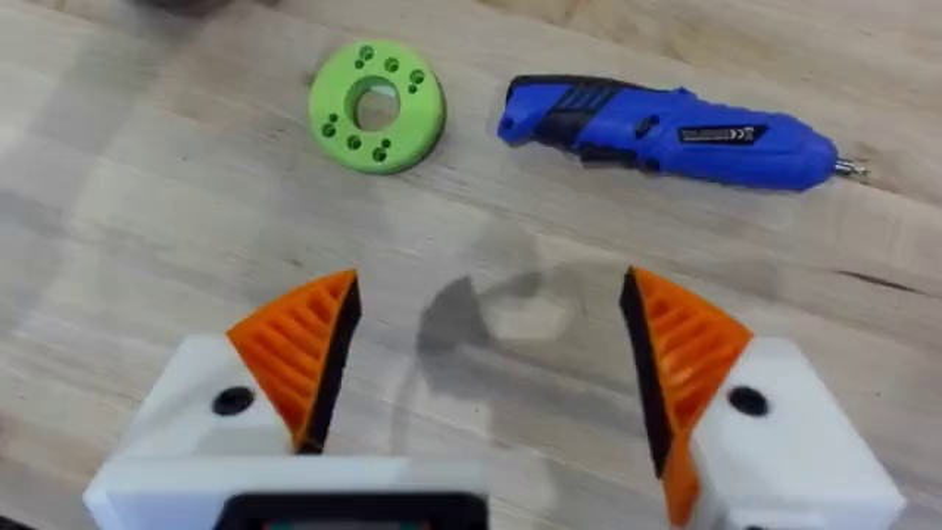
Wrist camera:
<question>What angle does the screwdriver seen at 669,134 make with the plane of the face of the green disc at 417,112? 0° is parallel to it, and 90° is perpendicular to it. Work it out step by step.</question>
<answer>Ends: left 503,102; right 867,172
Axis, right to left (right, down, forward): x=-0.96, y=-0.23, z=0.14
Other normal: x=-0.09, y=-0.02, z=-1.00
Result: 3°</answer>
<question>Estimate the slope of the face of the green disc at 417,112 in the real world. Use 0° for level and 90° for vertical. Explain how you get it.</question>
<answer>Normal (right, down, forward): x=-0.09, y=-0.02, z=-1.00
Up: x=-0.09, y=-0.02, z=-1.00
Result: 0°</answer>
